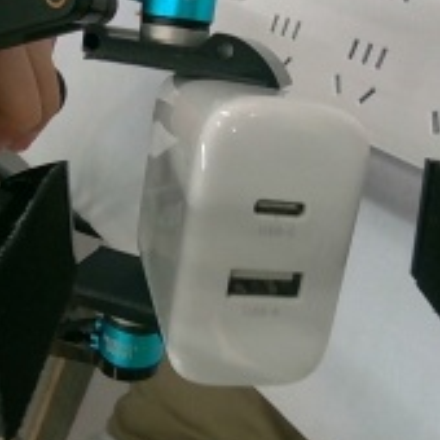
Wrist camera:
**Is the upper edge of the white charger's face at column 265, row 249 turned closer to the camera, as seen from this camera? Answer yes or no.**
Yes.

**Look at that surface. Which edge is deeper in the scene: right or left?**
The right edge.

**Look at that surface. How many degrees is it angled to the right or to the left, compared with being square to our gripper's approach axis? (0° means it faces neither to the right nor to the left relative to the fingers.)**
5° to the right.

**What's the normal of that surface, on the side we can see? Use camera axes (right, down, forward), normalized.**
[0.15, 0.36, -0.92]

